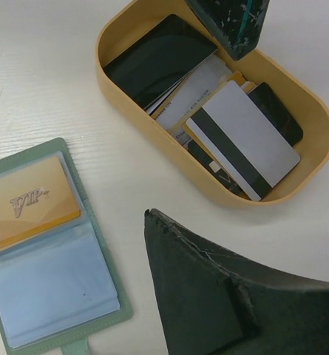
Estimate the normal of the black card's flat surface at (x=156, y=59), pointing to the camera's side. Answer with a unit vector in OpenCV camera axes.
(0.08, -0.26, -0.96)
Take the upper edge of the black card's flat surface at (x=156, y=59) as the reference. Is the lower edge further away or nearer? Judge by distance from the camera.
nearer
